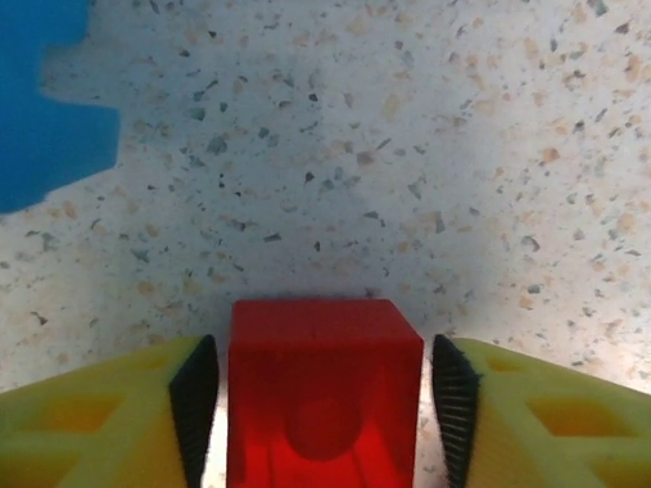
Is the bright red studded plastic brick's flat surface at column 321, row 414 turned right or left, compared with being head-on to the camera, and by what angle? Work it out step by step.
Normal (right, down, forward): (0.12, 0.20, -0.97)
Result: right by 8 degrees

